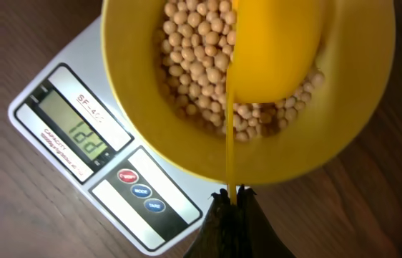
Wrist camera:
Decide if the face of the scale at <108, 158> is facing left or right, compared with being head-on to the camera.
left
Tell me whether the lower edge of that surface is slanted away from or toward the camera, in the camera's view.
away
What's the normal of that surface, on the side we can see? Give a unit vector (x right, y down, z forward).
(-0.14, 0.22, -0.97)
